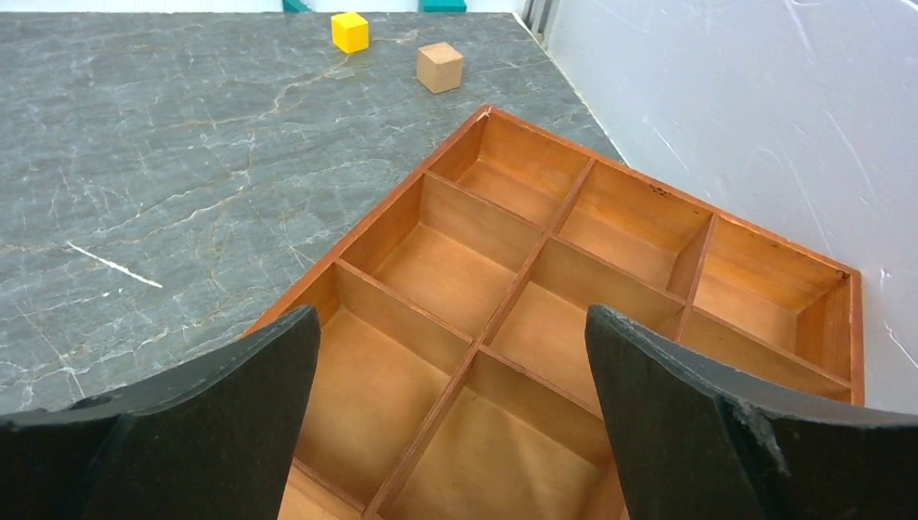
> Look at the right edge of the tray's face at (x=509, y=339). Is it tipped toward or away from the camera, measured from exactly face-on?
away from the camera
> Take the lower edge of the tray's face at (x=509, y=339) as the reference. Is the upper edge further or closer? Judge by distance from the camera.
further
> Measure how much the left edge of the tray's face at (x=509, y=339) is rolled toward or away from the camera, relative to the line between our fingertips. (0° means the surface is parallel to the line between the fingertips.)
7° toward the camera
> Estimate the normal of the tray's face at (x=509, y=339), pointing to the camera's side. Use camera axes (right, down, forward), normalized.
[0.13, -0.61, -0.78]
